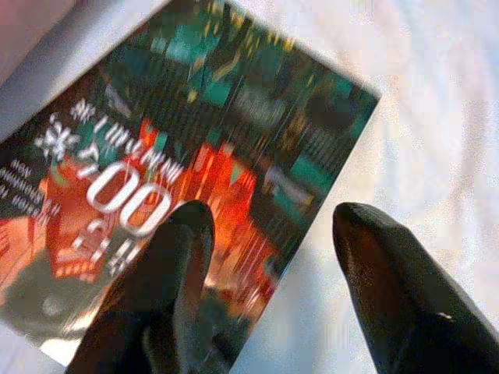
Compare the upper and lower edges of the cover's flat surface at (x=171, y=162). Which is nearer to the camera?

lower

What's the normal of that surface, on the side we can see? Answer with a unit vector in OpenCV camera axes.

(0.16, -0.38, -0.91)

